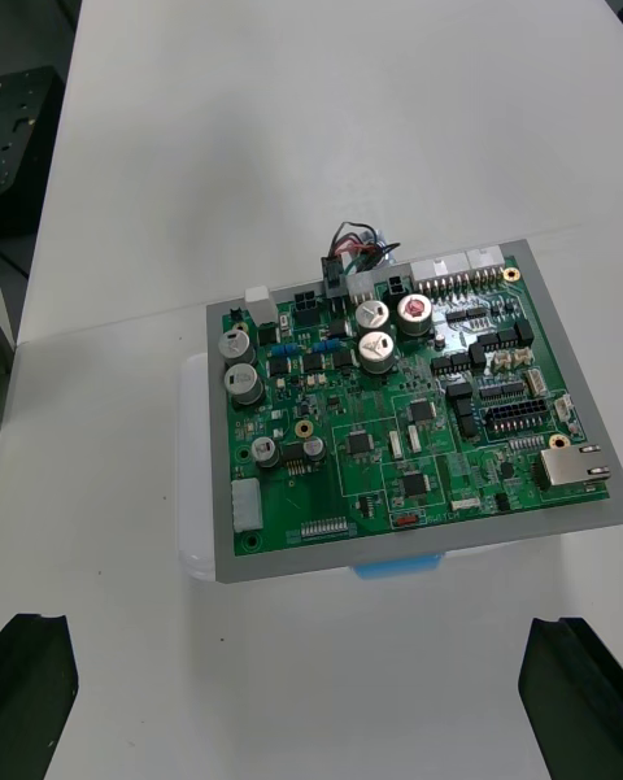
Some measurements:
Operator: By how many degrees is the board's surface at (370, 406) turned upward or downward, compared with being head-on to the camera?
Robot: Up by 23°.
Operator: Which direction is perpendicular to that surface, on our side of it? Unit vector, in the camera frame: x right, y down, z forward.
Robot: [-0.18, -0.42, -0.89]
